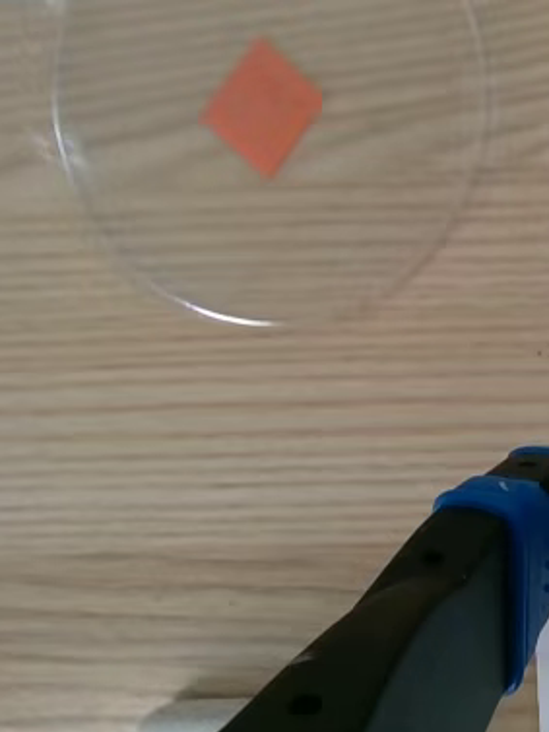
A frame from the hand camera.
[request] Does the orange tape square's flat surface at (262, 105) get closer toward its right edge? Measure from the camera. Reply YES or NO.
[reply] YES
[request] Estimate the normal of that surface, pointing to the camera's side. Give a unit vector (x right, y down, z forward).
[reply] x=-0.42, y=-0.02, z=-0.91
